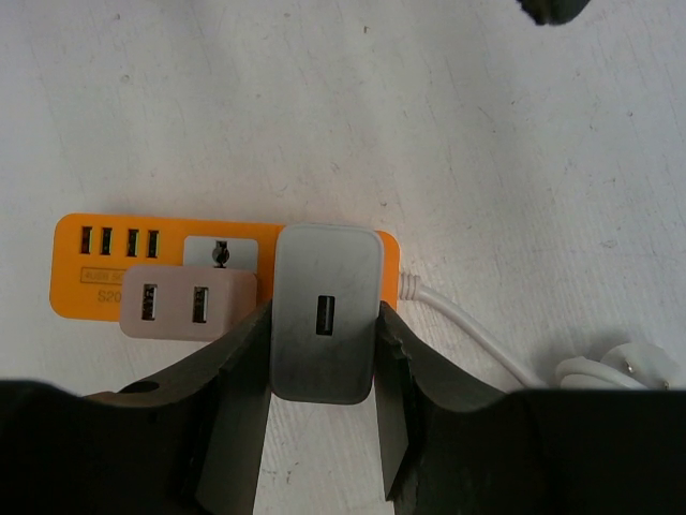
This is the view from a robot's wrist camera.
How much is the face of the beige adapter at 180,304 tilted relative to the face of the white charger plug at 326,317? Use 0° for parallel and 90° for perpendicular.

5°

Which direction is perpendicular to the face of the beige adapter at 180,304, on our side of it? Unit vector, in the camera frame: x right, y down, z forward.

x=-0.02, y=-0.05, z=-1.00

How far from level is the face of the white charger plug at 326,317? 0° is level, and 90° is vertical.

5°

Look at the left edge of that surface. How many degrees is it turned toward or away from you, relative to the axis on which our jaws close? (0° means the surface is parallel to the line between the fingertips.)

toward me by 2°

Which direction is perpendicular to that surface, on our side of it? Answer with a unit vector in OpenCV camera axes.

x=0.03, y=0.03, z=-1.00

